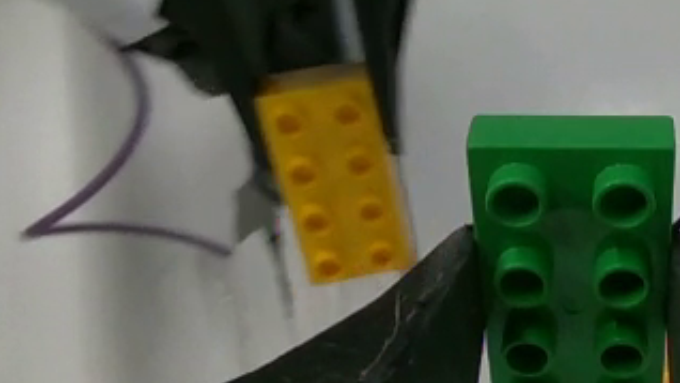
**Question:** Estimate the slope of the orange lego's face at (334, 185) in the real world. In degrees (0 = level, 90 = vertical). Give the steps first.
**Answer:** Normal (right, down, forward): [-0.02, 0.45, -0.89]
Up: [-0.64, -0.25, -0.73]
Result: 57°

